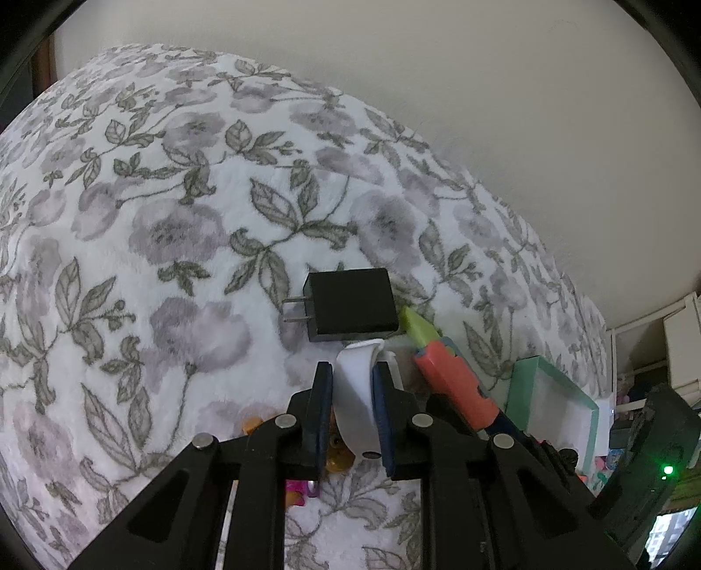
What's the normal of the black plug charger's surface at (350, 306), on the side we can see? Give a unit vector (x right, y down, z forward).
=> [0.26, -0.36, -0.89]
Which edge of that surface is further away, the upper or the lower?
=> Upper.
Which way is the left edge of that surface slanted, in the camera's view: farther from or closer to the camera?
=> Closer.
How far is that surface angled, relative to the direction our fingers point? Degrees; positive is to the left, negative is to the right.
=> -17
